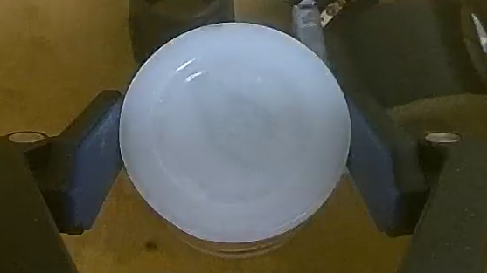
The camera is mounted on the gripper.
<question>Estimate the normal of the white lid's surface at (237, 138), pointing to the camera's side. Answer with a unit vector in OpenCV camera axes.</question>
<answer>(0.01, -0.26, -0.97)</answer>
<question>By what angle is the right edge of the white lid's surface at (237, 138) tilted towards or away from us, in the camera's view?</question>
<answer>0 degrees</answer>
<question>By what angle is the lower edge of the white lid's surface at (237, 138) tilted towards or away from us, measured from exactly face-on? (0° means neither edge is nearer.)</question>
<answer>15 degrees towards us</answer>
